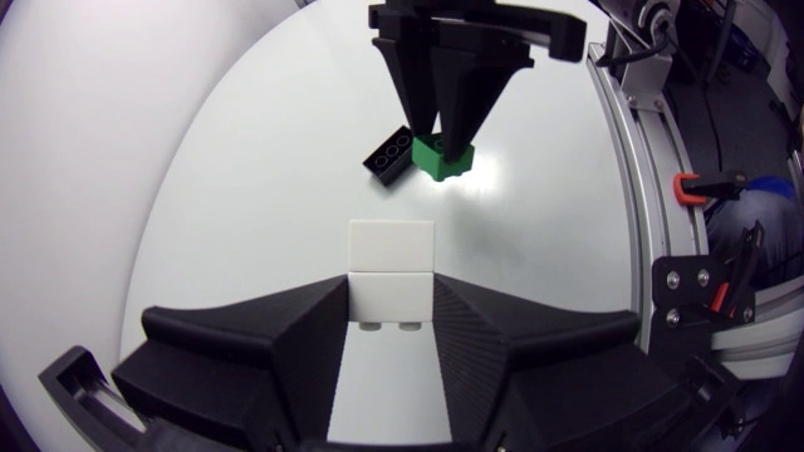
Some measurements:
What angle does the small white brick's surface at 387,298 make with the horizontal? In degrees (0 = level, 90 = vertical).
26°

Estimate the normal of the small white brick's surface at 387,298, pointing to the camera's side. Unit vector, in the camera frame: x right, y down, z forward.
(0.01, -0.04, -1.00)

